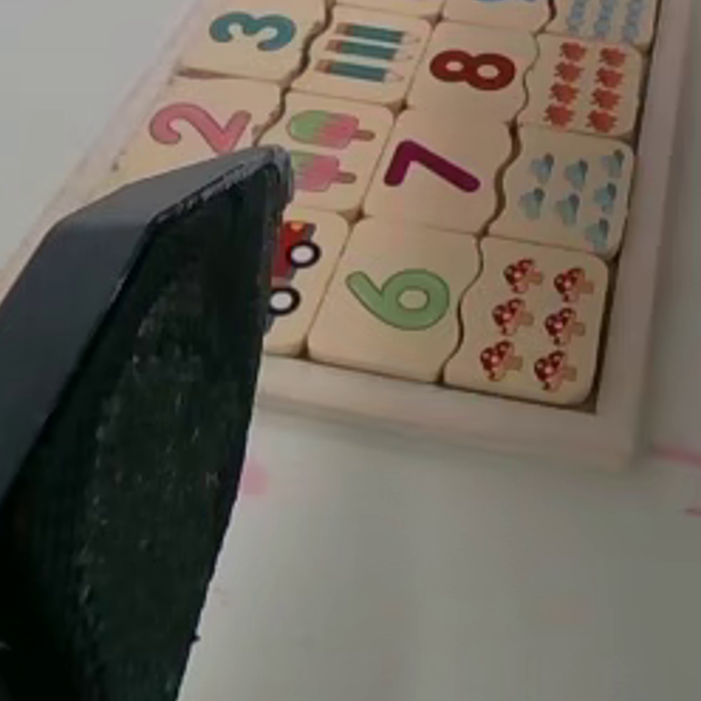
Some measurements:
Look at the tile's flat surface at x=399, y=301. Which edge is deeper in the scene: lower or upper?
Upper
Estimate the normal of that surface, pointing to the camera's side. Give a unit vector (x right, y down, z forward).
[-0.05, -0.59, -0.81]
